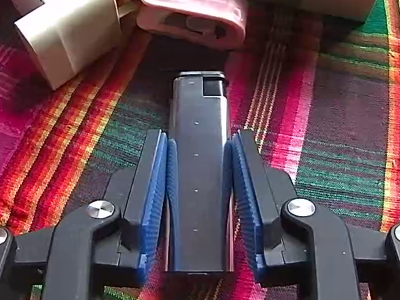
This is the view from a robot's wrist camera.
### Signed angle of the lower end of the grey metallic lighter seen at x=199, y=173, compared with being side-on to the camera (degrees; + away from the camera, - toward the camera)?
-23

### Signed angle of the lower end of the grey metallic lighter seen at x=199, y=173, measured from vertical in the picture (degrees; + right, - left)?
0

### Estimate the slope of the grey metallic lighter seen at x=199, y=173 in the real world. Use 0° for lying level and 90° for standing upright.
2°

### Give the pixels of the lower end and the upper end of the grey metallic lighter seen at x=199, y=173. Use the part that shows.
x=198, y=275 and x=199, y=71

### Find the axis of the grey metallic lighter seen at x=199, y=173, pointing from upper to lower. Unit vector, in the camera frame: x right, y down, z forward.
[0.00, 0.91, -0.42]

